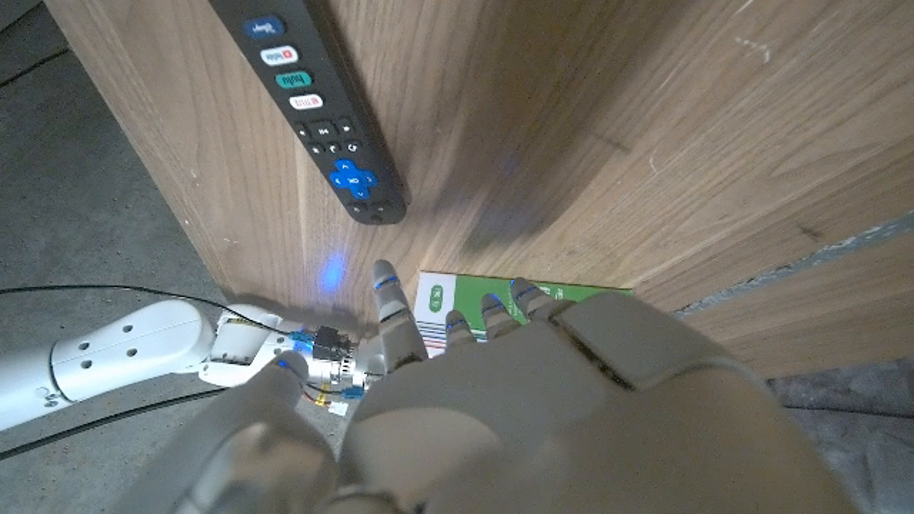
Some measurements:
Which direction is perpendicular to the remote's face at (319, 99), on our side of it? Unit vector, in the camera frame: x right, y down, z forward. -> (-0.08, 0.84, -0.54)
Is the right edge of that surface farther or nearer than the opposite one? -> nearer
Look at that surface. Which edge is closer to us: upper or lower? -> the upper edge
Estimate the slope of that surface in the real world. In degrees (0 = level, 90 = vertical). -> 1°
